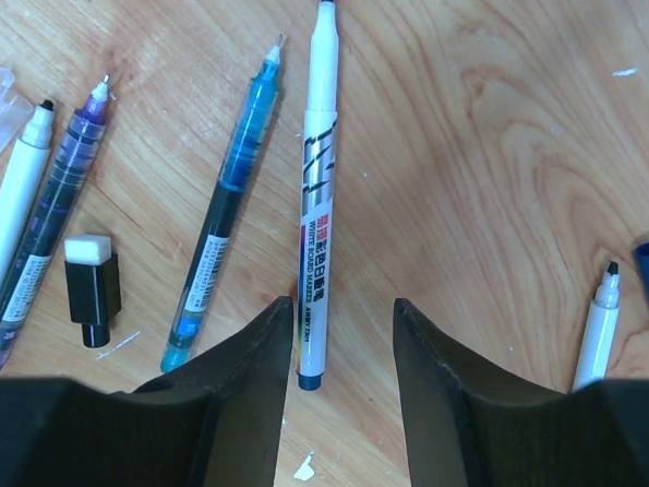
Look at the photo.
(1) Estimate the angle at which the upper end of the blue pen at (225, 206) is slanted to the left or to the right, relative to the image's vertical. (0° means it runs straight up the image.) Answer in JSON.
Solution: {"direction": "right", "degrees": 18}
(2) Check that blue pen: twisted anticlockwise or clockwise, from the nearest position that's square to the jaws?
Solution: clockwise
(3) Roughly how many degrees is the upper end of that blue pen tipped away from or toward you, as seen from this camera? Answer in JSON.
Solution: {"direction": "toward", "degrees": 20}
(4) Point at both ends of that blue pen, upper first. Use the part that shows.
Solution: (281, 38) and (170, 373)
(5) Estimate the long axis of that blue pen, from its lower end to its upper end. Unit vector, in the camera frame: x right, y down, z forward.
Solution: (0.37, -0.88, -0.29)
